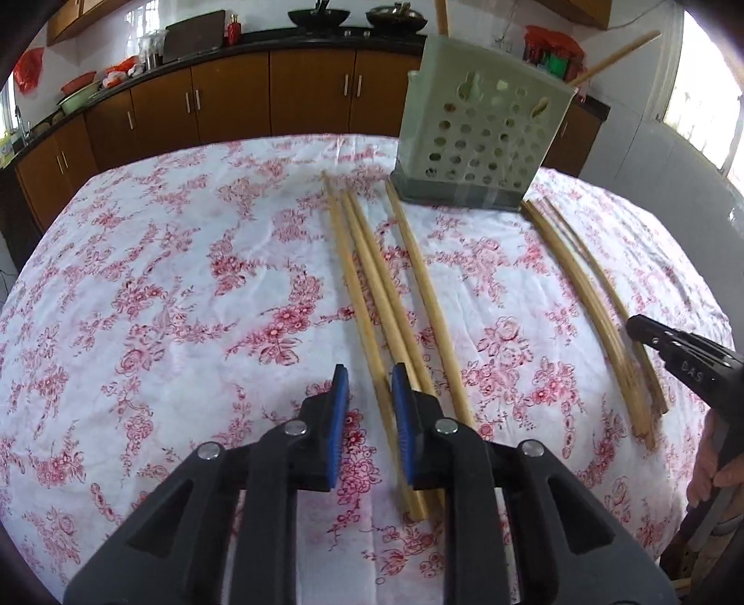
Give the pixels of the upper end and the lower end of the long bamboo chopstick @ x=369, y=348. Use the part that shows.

x=326, y=172 and x=415, y=521

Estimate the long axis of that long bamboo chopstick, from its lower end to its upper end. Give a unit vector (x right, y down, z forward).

x=-0.23, y=-0.79, z=0.57

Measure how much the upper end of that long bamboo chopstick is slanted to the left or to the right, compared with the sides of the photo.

to the left by 14 degrees

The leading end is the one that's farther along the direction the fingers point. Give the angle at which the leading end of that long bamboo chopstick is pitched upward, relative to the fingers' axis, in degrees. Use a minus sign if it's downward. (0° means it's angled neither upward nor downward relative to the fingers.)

39

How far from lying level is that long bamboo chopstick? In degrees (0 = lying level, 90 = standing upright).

0 degrees

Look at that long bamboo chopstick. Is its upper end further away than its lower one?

yes

